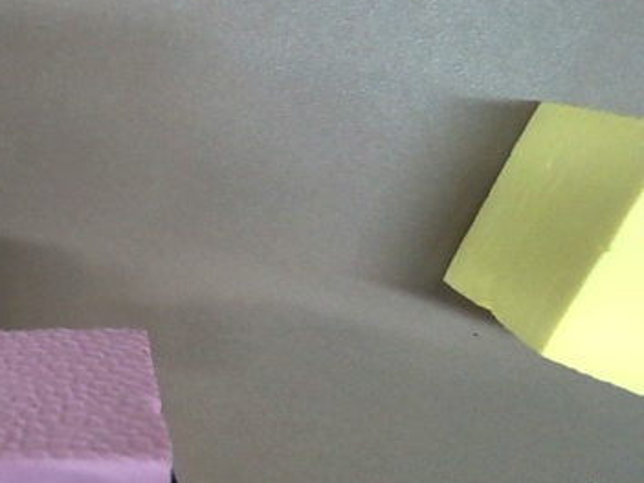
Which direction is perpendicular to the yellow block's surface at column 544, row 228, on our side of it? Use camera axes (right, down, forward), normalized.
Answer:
x=-0.87, y=-0.35, z=-0.35
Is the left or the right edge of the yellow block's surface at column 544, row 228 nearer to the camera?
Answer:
The right edge
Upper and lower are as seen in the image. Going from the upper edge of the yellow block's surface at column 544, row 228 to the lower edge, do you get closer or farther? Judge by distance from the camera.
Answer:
Closer
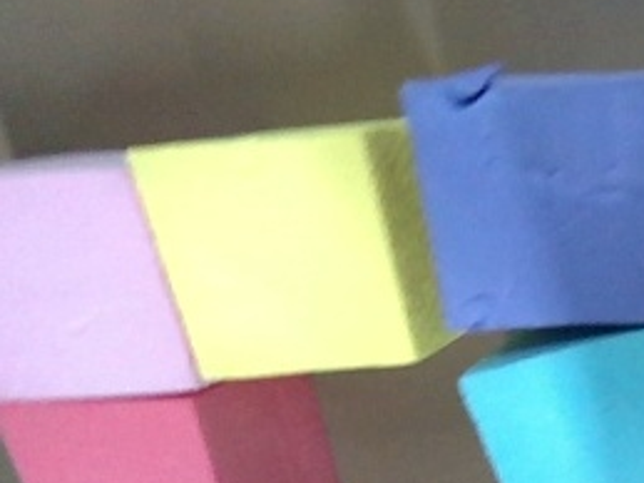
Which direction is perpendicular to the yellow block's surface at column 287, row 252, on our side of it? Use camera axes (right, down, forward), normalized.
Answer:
x=-0.47, y=0.21, z=-0.86
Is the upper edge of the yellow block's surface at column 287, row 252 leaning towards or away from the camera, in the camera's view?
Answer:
Towards the camera
